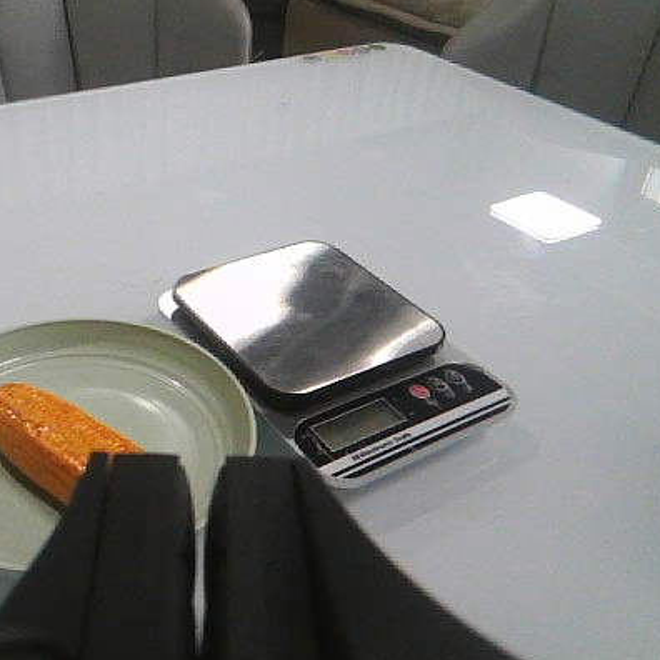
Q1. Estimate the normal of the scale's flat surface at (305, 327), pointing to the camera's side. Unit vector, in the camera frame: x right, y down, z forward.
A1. (0.14, -0.80, -0.58)

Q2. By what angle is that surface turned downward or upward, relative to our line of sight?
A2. up by 54 degrees

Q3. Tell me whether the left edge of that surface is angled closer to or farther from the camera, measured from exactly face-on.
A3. closer

